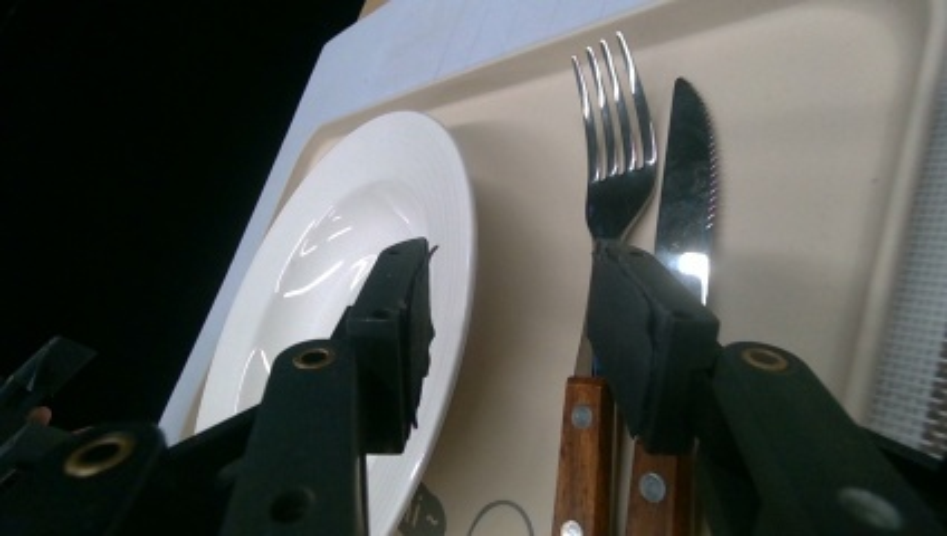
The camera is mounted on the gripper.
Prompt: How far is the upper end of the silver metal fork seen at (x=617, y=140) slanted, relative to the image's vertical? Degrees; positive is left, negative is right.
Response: 1

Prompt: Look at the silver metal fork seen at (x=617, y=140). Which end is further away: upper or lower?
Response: the upper end

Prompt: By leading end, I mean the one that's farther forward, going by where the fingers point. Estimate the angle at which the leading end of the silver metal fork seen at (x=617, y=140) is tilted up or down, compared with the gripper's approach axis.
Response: 52 degrees up

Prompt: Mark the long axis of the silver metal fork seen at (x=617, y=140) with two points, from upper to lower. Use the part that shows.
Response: (x=615, y=32) and (x=618, y=240)

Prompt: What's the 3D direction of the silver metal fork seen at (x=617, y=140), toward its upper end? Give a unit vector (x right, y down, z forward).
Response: [0.09, -0.94, 0.34]

